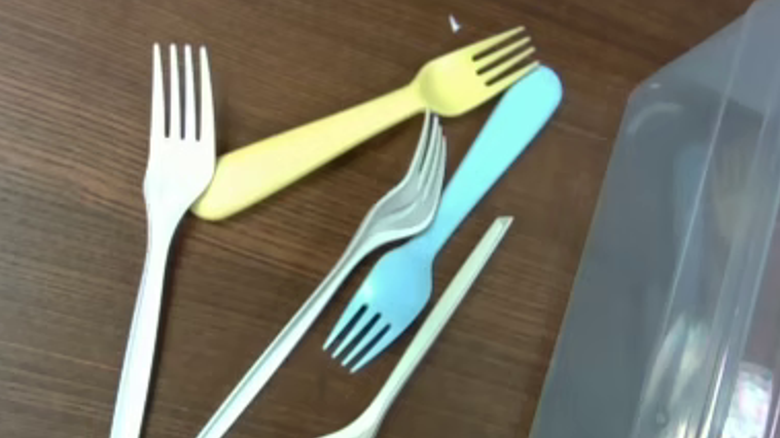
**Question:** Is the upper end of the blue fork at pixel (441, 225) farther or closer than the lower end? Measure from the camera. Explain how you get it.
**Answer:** Ends: upper (550, 69); lower (343, 363)
Axis, lower to upper (right, down, forward): (0.53, -0.73, 0.42)
Result: farther

